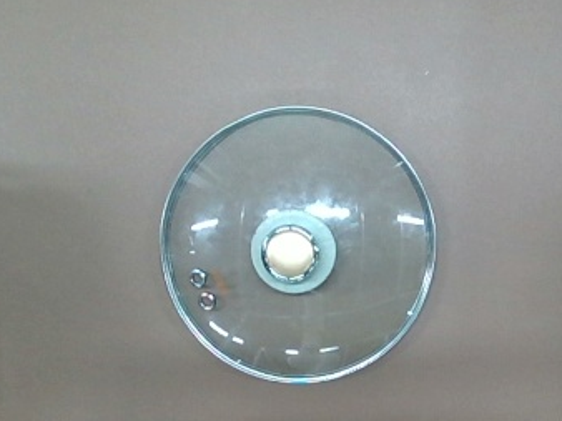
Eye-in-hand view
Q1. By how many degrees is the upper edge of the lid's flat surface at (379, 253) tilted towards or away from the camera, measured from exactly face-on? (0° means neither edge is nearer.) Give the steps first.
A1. Normal (right, down, forward): [-0.11, -0.01, -0.99]
Result: towards by 3 degrees

